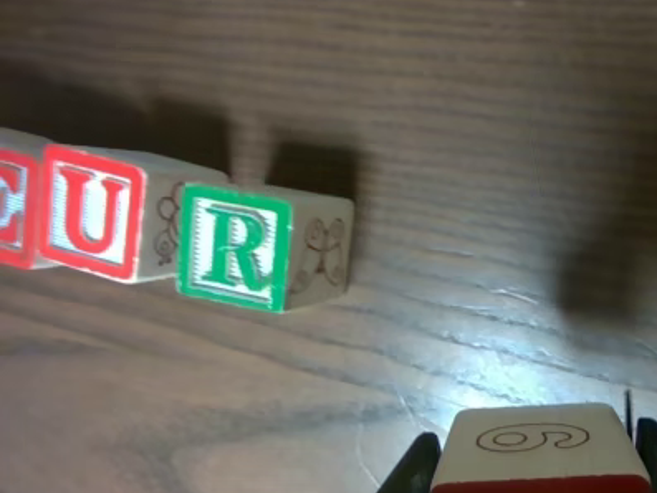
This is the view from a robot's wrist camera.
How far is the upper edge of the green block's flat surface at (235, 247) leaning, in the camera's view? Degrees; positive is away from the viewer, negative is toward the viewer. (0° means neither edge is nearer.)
-7
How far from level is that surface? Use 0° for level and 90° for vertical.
1 degree.
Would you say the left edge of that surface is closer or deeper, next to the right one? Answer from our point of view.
Deeper.
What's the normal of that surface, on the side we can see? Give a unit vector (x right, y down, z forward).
x=-0.49, y=0.10, z=-0.87
